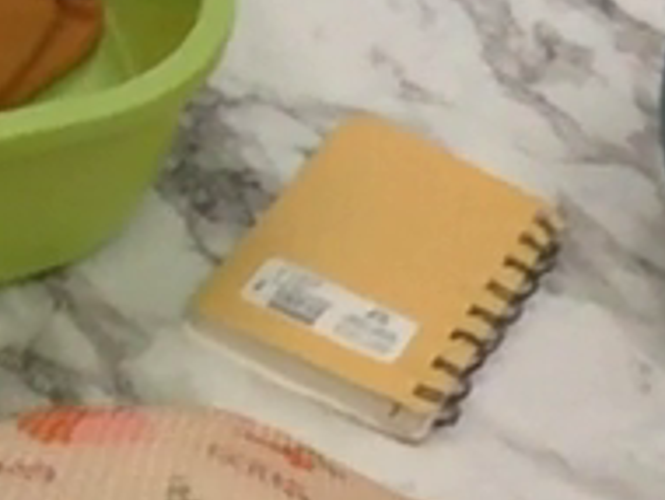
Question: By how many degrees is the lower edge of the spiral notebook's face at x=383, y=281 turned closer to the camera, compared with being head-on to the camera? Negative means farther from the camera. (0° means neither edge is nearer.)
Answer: 44

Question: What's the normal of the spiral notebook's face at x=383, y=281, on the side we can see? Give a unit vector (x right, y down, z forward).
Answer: (0.07, -0.71, -0.70)

